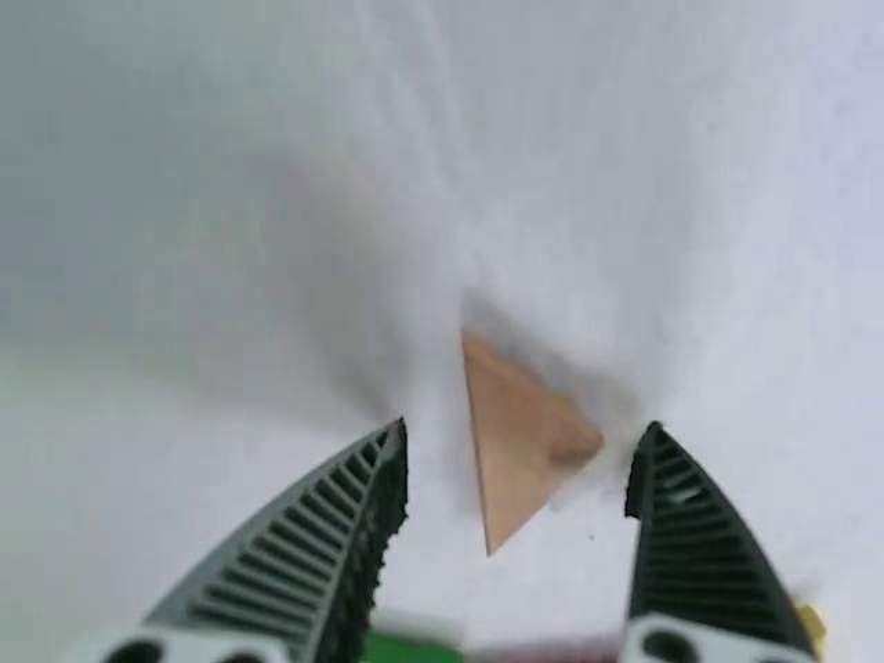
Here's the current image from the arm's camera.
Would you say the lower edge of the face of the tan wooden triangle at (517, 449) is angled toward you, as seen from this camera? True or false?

False

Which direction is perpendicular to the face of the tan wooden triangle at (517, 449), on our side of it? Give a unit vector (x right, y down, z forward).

x=0.04, y=0.36, z=-0.93

